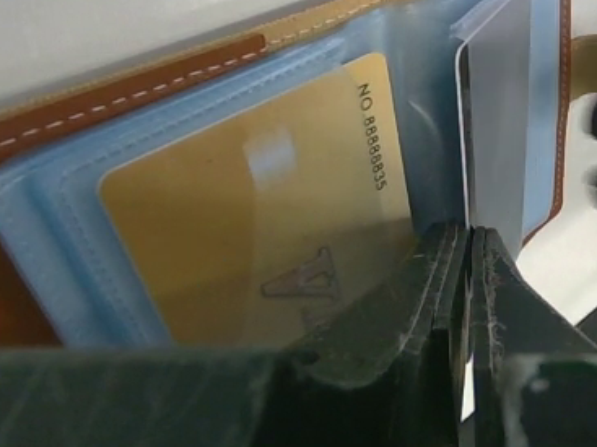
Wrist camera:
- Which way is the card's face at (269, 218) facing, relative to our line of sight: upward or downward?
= Down.
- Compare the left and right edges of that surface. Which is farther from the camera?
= Right.
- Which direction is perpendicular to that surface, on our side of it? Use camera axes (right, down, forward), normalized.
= [0.56, 0.38, -0.74]
